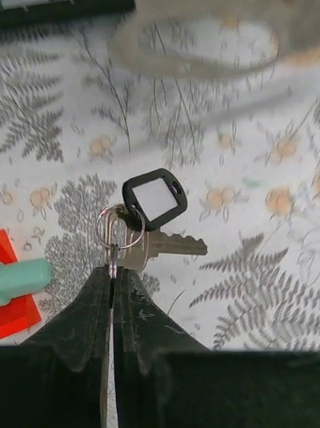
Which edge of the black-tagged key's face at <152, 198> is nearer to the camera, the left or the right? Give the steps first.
Normal (right, down, forward): [0.79, -0.41, -0.46]
Result: The left edge
